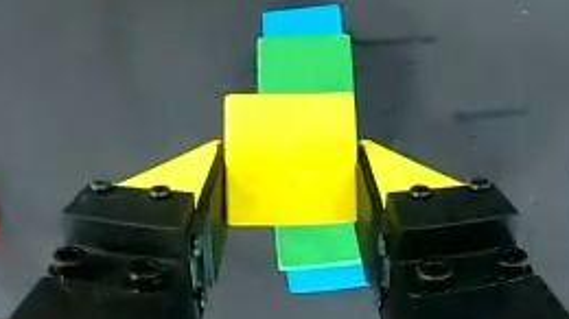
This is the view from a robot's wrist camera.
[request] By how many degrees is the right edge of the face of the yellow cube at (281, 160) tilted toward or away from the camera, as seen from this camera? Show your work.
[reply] Normal (right, down, forward): x=-0.12, y=-0.01, z=-0.99
Result: toward the camera by 7°
